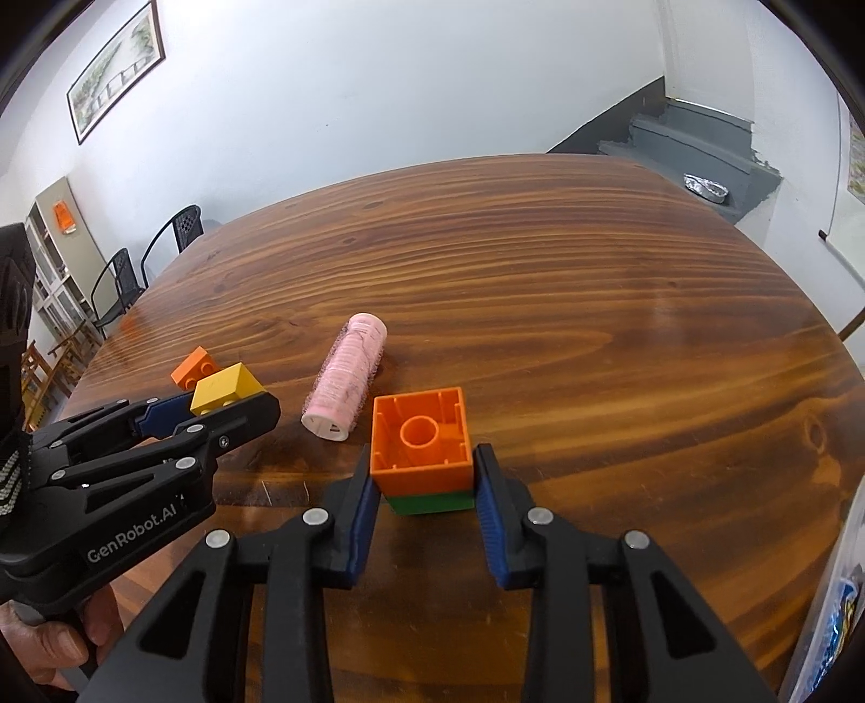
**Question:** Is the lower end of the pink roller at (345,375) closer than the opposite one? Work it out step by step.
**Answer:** Ends: lower (320,437); upper (372,314)
Axis, upper to lower (right, down, forward): (-0.19, 0.74, -0.65)
Result: yep

